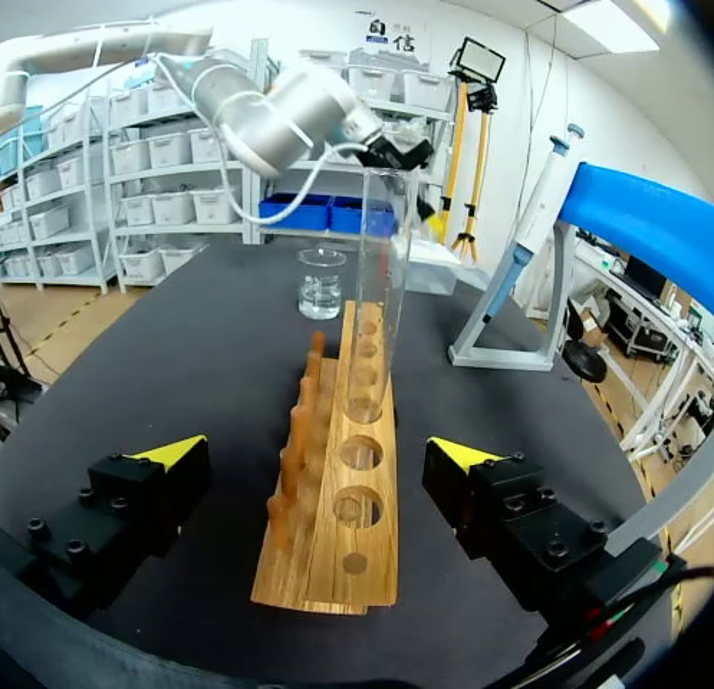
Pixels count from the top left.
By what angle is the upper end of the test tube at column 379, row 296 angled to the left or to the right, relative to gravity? 2° to the left
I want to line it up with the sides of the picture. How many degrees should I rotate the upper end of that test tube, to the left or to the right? Turn it 7° to the left
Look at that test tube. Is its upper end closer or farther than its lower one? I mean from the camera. Closer
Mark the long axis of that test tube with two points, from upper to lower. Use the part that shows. column 392, row 170 and column 359, row 422
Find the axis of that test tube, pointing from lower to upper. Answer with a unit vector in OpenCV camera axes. x=0.10, y=-0.86, z=-0.51
